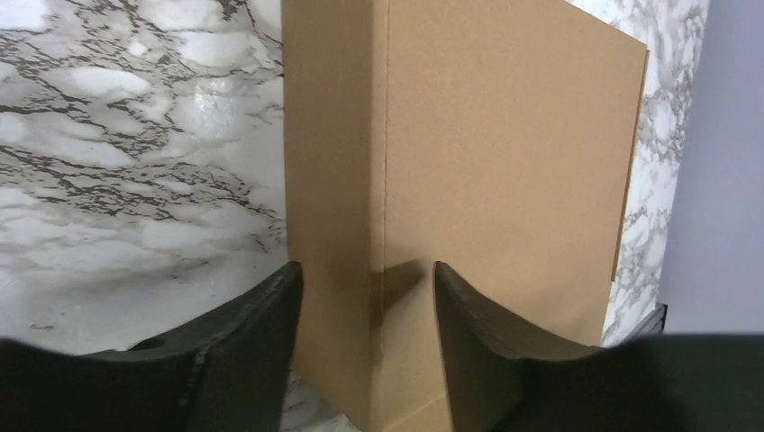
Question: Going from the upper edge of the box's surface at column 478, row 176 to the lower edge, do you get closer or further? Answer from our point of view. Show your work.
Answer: Normal (right, down, forward): x=0.65, y=0.17, z=-0.74
Result: Further.

